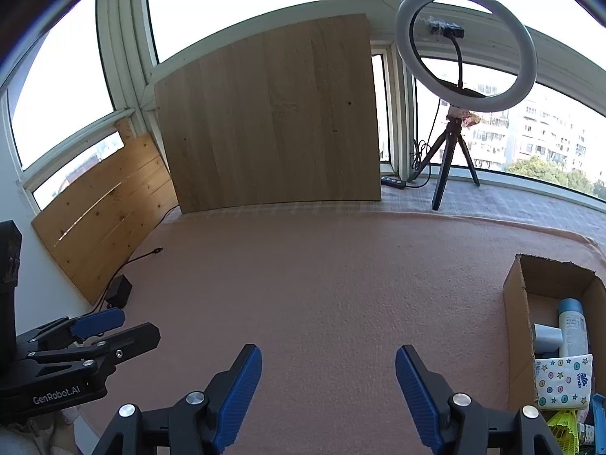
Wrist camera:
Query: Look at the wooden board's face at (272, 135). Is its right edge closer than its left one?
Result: Yes
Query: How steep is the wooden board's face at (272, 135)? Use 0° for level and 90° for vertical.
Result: 79°
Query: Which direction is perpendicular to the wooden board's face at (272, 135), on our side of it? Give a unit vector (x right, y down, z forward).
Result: x=-0.30, y=0.42, z=-0.85
